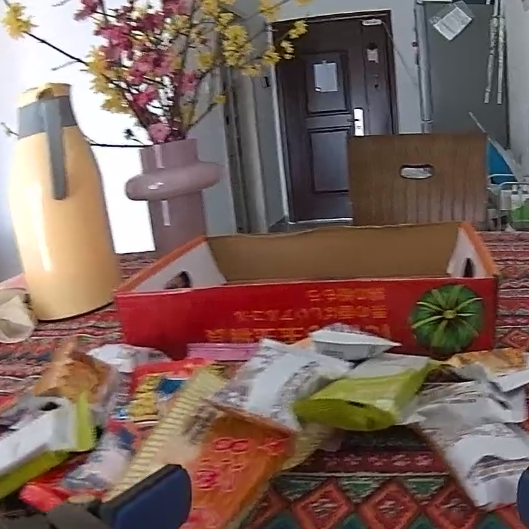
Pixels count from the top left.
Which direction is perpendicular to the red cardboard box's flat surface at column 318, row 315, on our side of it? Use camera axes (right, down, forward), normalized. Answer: x=-0.26, y=0.29, z=-0.92
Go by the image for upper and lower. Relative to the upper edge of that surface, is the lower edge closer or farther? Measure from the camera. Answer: farther
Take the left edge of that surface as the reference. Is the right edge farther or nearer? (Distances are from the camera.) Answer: nearer
